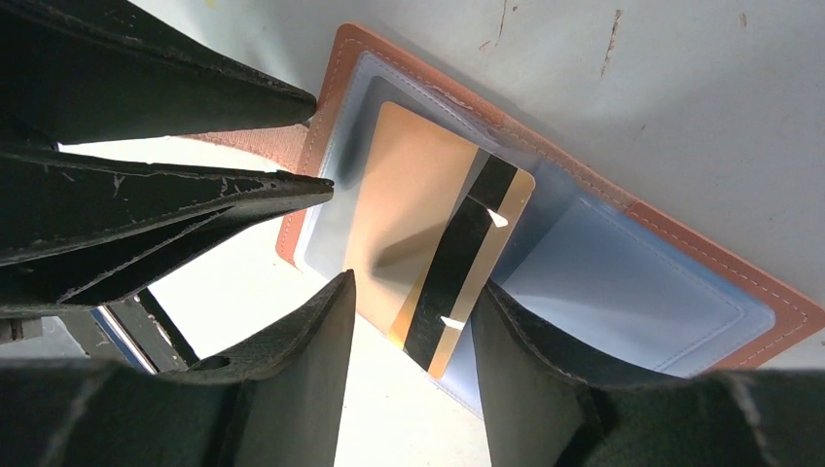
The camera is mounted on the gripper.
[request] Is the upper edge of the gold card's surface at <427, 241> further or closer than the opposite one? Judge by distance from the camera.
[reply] Closer
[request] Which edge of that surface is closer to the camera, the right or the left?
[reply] Right
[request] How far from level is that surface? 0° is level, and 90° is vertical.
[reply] 17 deg
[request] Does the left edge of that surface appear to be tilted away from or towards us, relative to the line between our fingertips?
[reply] Away
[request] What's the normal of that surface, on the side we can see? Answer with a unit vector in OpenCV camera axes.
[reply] [-0.61, 0.21, -0.77]
